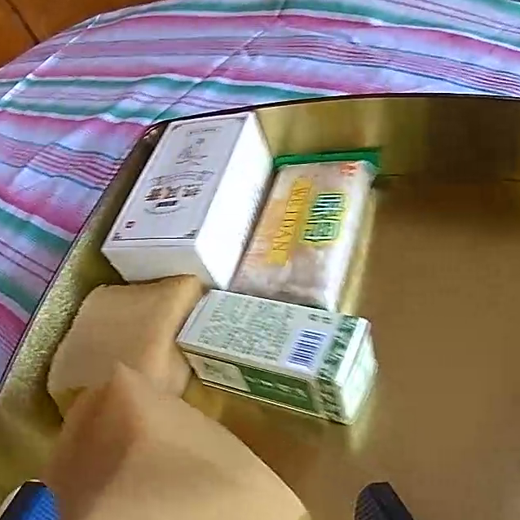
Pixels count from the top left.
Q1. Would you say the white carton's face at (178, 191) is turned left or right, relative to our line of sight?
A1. left

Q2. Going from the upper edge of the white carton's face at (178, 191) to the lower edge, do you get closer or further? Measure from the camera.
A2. closer

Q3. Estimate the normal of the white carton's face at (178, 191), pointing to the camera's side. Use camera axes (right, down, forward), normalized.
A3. (-0.30, -0.62, -0.72)

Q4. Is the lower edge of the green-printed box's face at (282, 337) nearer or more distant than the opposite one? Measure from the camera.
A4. nearer

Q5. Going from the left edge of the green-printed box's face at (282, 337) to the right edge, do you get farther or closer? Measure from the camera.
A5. closer

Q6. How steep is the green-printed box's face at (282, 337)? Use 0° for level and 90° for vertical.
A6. 5°

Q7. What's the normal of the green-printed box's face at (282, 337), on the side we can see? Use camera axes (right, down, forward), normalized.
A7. (-0.27, -0.68, -0.68)

